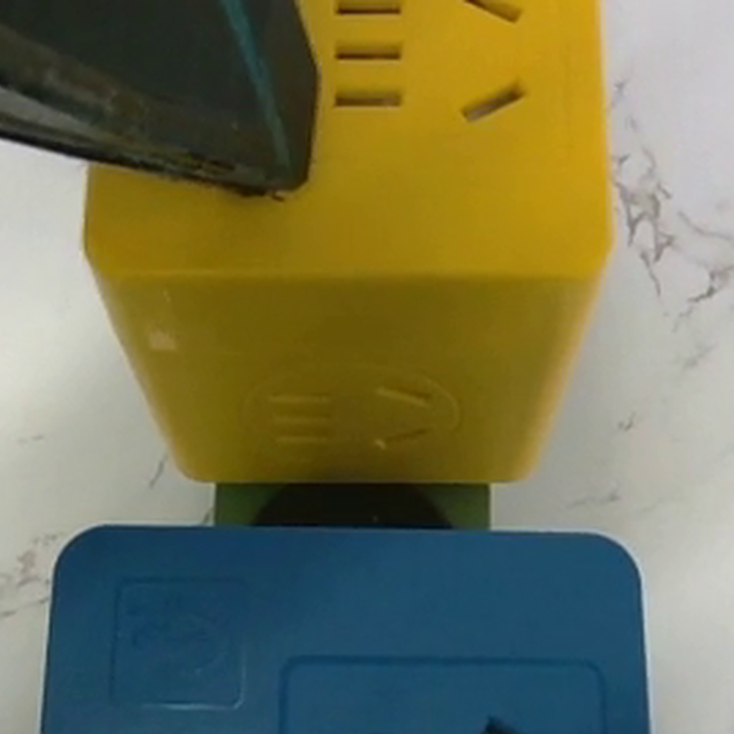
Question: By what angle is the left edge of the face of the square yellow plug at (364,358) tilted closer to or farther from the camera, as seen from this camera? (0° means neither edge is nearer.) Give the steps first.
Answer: Normal (right, down, forward): x=0.00, y=0.82, z=-0.58
Result: farther by 1 degree

